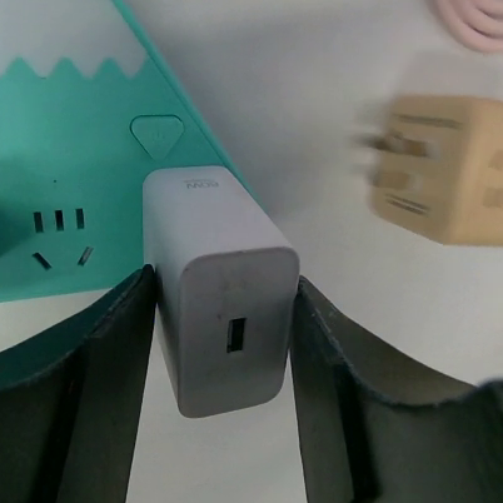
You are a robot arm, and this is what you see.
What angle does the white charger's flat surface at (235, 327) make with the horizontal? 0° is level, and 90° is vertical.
9°.
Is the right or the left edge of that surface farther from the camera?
Right.
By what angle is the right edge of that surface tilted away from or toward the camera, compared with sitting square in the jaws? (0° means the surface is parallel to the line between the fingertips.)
Away by 16°.
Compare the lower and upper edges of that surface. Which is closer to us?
Upper.
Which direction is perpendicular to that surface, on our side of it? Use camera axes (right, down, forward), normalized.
x=0.29, y=0.46, z=-0.84
